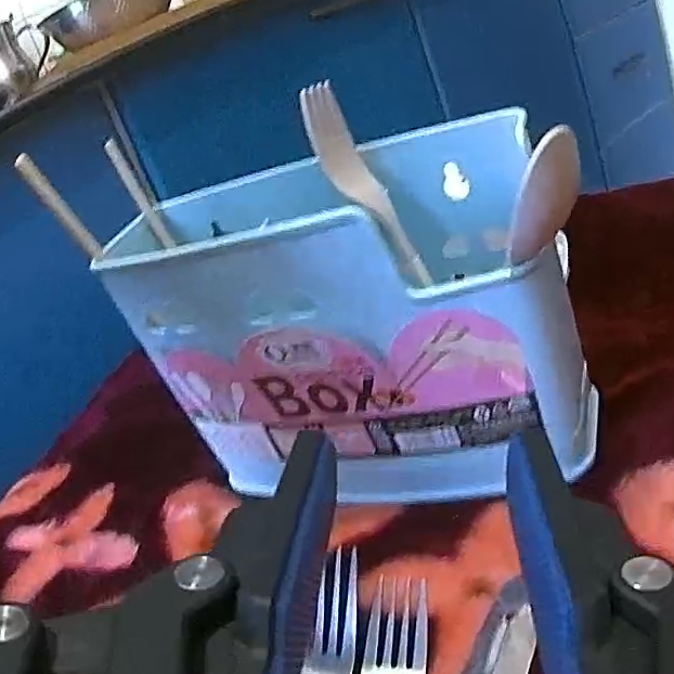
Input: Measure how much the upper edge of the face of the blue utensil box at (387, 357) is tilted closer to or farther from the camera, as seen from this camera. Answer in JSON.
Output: {"direction": "closer", "degrees": 39}
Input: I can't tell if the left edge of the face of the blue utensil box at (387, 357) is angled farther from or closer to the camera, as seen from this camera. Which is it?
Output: Farther.
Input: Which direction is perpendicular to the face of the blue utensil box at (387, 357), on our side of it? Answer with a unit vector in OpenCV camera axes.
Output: [-0.25, 0.60, -0.76]
